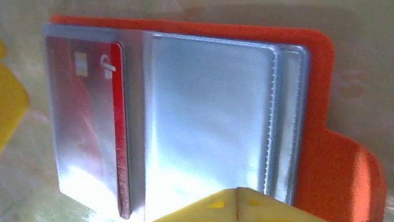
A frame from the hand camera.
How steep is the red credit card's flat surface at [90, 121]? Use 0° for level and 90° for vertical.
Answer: 1°.
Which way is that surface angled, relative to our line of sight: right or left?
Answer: Left.
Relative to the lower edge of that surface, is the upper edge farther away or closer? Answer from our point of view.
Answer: Closer.
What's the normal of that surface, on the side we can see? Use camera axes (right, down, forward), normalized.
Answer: [-0.56, 0.24, -0.79]
